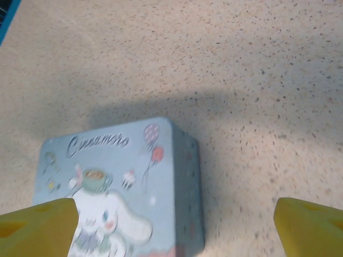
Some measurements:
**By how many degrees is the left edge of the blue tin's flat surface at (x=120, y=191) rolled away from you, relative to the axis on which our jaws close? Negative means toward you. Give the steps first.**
Normal (right, down, forward): x=-0.44, y=-0.24, z=-0.87
Line between the fingertips: x=1.00, y=-0.01, z=-0.01
Result: 25

